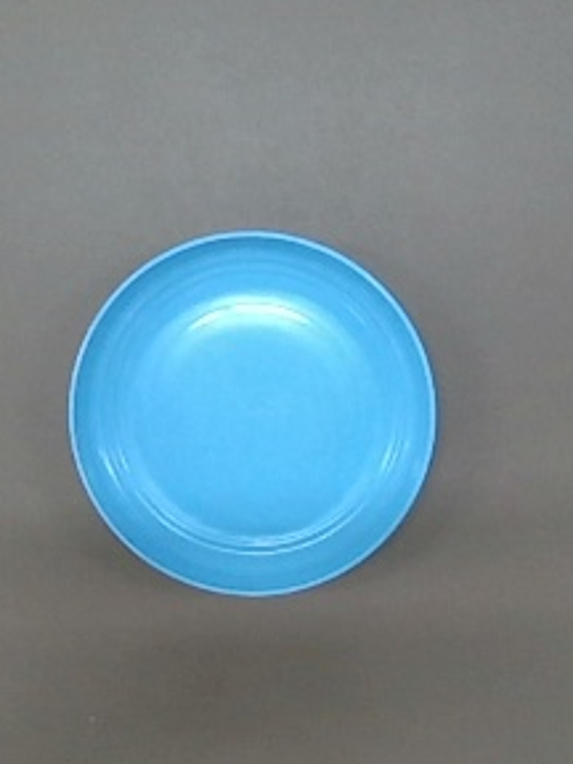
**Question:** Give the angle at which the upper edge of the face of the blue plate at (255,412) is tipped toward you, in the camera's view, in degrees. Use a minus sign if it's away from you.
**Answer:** 6

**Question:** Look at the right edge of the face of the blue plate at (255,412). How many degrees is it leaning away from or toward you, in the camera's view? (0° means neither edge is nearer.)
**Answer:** toward me by 2°

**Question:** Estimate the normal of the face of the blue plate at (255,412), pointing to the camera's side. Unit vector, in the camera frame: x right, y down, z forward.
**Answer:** [-0.01, 0.08, -1.00]

